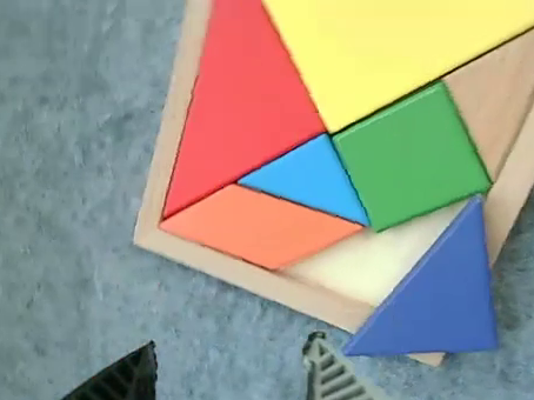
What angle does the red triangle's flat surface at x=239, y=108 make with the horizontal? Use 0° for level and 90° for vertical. 1 deg
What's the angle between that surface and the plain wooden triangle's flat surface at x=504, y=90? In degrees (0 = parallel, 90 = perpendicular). 3 deg
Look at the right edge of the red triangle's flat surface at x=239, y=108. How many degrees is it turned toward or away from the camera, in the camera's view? 19 deg toward
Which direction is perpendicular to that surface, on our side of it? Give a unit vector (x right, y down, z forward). (-0.27, 0.10, -0.96)
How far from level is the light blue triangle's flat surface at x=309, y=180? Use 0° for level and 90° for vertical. 1 deg
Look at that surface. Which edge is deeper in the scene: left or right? Left
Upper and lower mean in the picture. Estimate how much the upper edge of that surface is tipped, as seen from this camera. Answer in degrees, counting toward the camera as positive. 5
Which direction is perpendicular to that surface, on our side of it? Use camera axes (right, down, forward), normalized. (-0.26, 0.12, -0.96)
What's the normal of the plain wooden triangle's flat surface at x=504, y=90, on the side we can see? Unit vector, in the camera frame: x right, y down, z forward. (-0.22, 0.12, -0.97)
